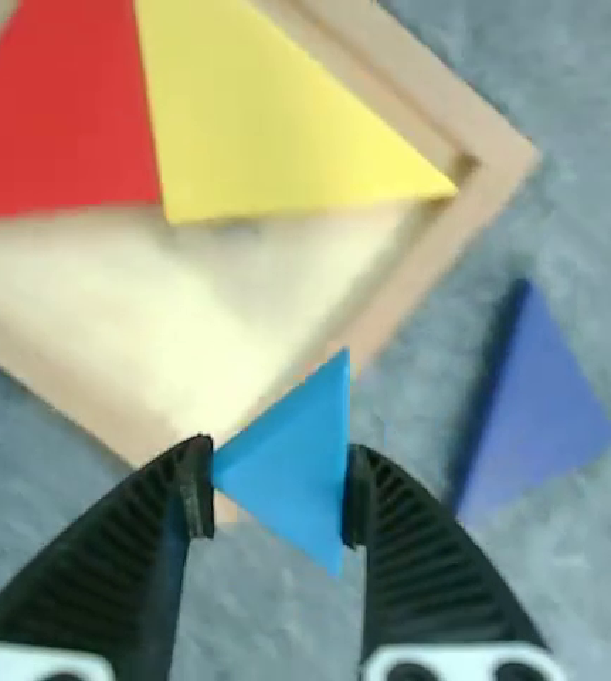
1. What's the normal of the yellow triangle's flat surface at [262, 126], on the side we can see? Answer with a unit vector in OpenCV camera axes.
x=0.03, y=0.18, z=-0.98
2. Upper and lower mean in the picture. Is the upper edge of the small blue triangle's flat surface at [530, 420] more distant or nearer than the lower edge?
Nearer.
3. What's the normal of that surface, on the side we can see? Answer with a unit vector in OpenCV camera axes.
x=0.03, y=0.20, z=-0.98
